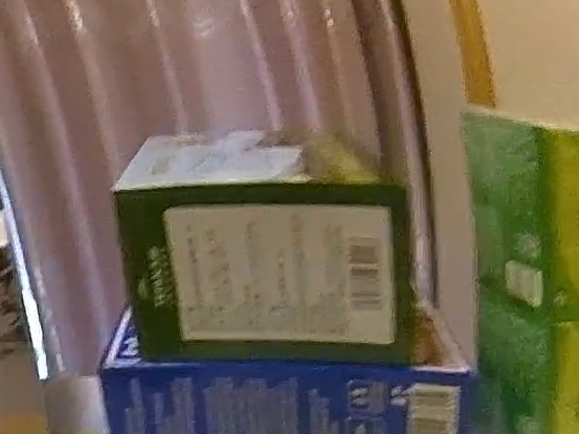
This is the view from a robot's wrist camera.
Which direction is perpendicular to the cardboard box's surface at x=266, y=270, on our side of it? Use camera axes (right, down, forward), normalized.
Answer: [0.06, 0.22, -0.97]
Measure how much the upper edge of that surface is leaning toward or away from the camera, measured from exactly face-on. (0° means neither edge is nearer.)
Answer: Toward by 17 degrees
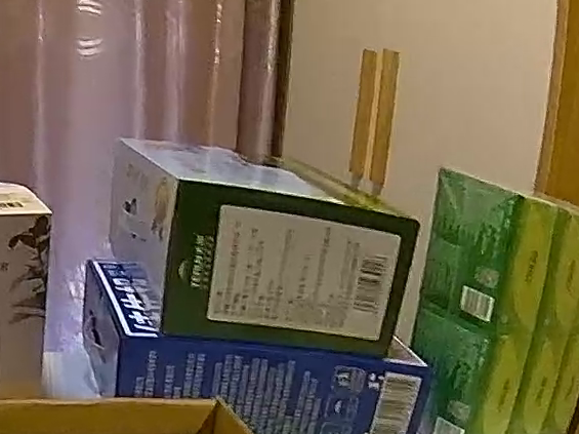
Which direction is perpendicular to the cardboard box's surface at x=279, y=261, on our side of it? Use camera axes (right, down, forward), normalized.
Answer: [0.35, 0.22, -0.91]
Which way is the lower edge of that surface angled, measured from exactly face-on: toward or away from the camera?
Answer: Away
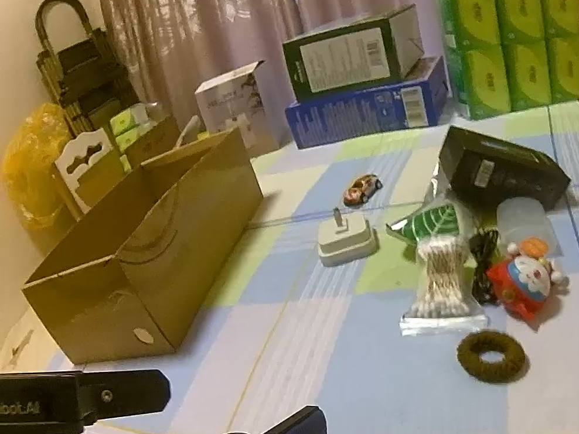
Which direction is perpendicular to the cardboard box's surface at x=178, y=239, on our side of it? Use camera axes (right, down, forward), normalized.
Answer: [0.90, -0.16, -0.39]
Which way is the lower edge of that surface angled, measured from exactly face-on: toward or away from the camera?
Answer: Toward
